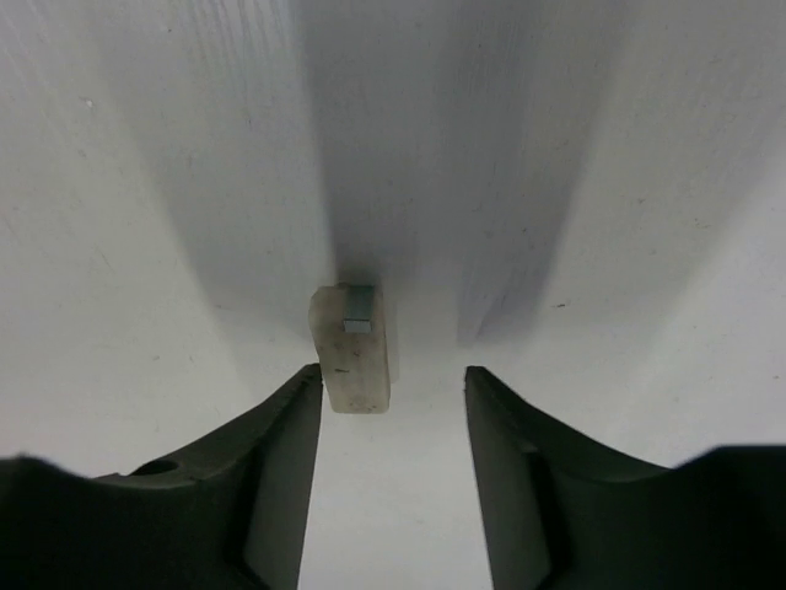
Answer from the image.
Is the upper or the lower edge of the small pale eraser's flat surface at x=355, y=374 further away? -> the lower edge
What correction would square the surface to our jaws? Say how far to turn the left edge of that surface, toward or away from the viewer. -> turn it 1° toward the viewer
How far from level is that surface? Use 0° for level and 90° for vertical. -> 3°
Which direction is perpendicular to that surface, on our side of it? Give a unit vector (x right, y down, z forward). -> [-0.02, 0.71, -0.70]
